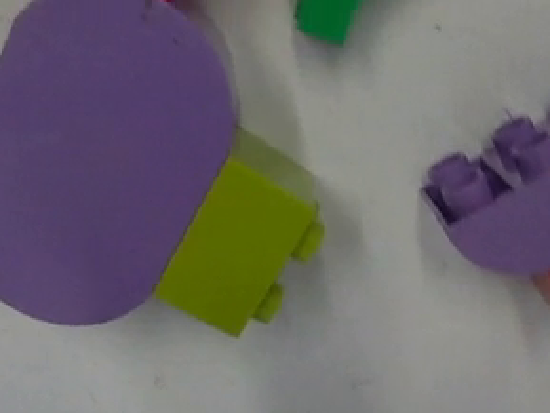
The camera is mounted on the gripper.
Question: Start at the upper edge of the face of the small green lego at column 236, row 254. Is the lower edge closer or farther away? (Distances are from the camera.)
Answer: Farther away

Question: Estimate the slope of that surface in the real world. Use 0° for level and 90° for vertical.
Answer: 2°

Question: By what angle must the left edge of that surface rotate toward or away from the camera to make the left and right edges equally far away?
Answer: 0°

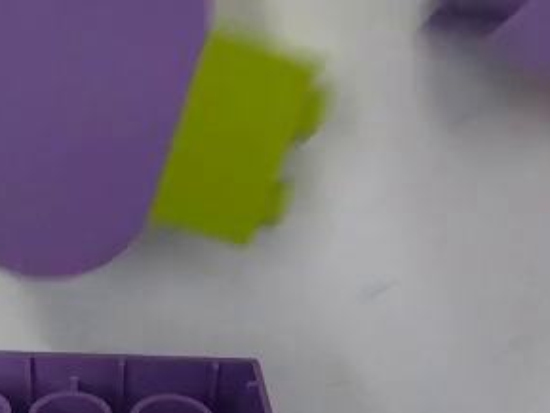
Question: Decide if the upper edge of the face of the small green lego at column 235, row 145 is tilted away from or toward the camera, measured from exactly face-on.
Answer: Toward

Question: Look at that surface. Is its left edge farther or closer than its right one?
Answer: Closer

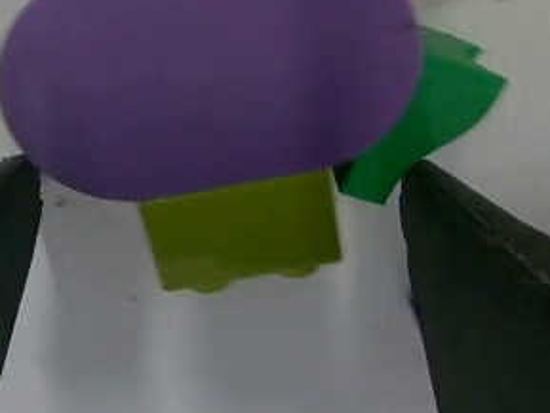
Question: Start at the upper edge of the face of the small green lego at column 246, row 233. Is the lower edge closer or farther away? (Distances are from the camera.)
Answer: Farther away

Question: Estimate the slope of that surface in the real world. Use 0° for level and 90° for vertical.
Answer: 3°

